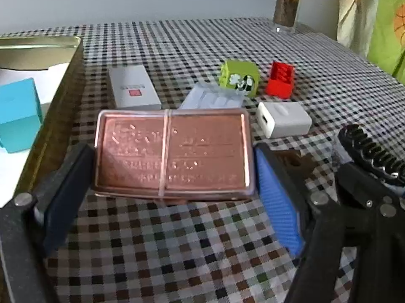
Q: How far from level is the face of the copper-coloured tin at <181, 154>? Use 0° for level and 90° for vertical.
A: 32°
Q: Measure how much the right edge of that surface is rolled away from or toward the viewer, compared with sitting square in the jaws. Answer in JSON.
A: {"direction": "toward", "degrees": 8}
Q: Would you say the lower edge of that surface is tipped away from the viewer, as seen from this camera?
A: No
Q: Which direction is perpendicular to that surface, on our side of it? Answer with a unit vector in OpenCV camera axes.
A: [-0.01, -0.25, -0.97]
